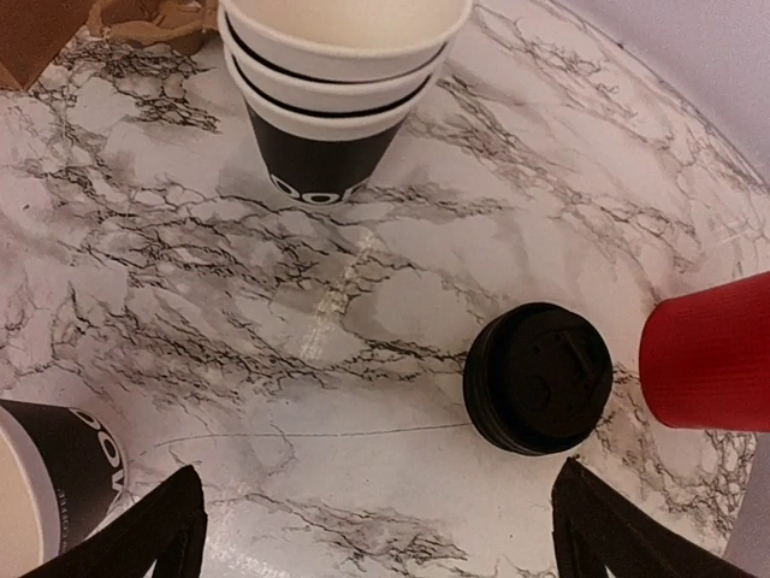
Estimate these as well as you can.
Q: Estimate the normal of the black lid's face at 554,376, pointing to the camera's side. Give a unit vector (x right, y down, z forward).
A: [0.10, -0.33, -0.94]
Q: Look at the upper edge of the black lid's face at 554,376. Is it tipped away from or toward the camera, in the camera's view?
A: Away from the camera
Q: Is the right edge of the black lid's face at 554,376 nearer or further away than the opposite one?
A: Further away
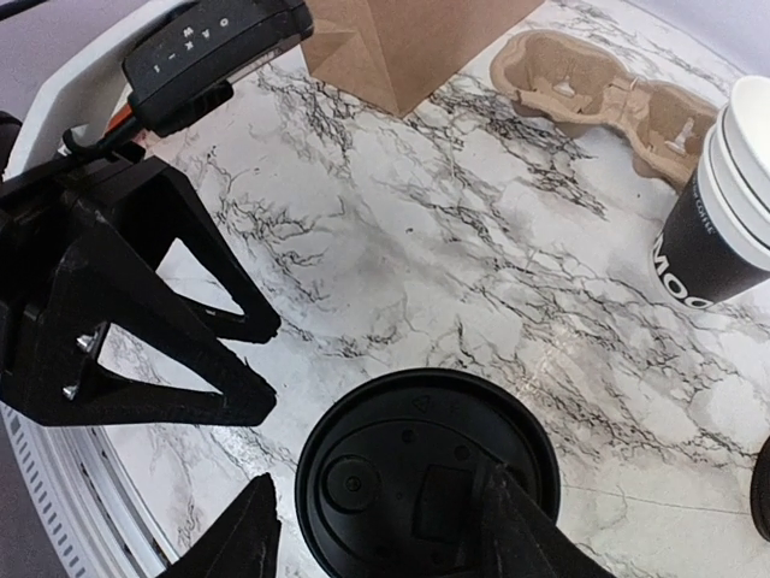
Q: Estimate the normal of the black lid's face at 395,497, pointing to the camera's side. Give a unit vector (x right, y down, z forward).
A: [-0.22, -0.39, -0.89]
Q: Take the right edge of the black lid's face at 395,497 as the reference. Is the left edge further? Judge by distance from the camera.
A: Yep
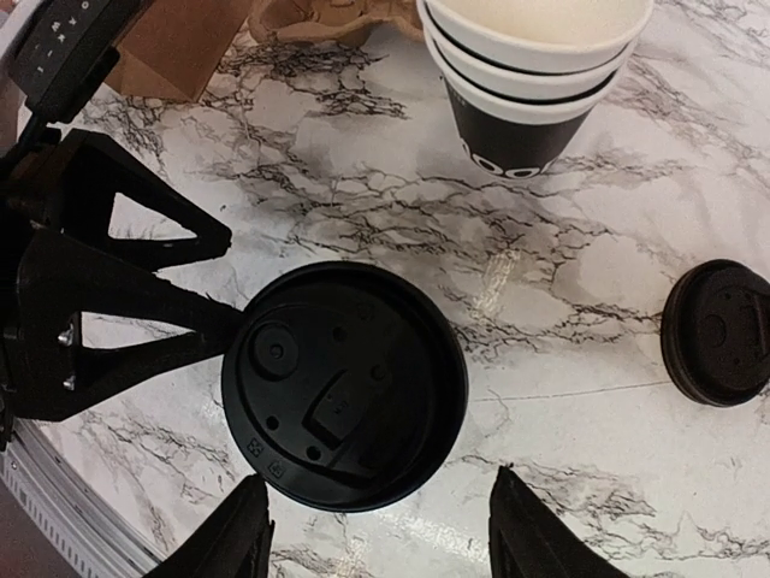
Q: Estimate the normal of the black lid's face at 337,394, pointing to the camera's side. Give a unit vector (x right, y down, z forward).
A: [-0.14, -0.10, -0.99]
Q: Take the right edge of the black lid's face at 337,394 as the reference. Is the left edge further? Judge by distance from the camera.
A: Yep
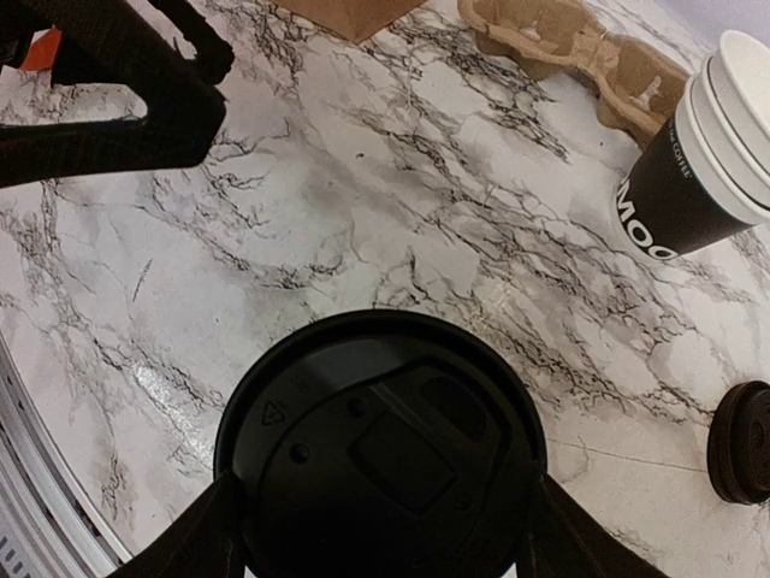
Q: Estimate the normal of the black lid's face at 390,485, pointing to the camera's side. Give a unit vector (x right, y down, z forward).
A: [-0.02, -0.29, -0.96]
